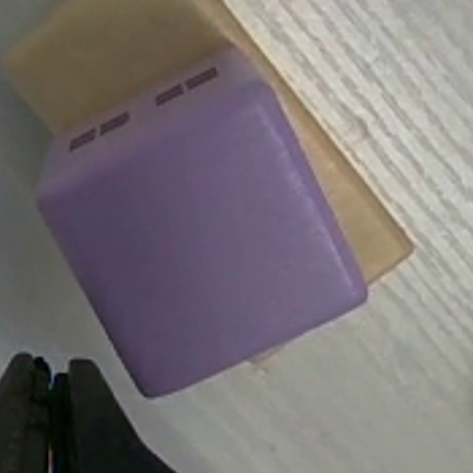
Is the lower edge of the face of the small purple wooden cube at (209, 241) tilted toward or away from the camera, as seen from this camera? Away from the camera.
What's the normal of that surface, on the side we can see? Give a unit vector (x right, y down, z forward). (0.08, 0.32, -0.95)
